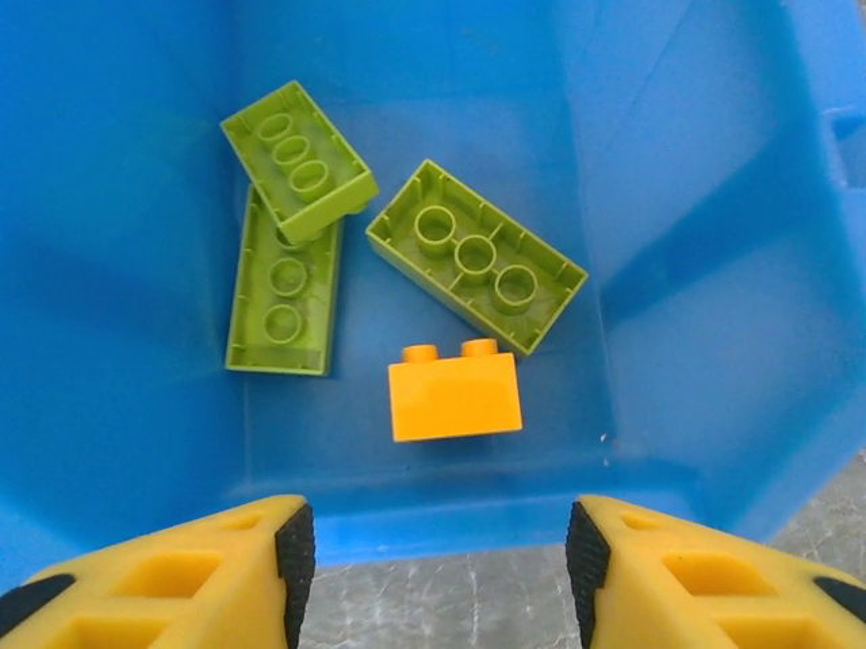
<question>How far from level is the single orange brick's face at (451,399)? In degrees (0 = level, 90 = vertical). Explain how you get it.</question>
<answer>Normal (right, down, forward): (-0.02, -0.16, -0.99)
Up: (-0.02, -0.19, -0.98)
Result: 2°</answer>
